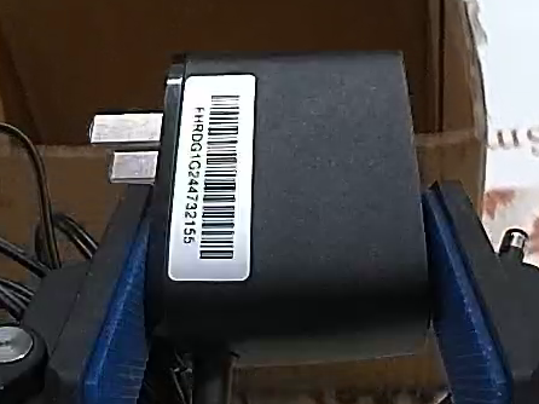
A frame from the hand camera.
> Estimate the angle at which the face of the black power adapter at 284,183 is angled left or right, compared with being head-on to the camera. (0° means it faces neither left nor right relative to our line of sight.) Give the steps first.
Normal (right, down, forward): x=-0.06, y=-0.47, z=-0.88
Result: 3 degrees left
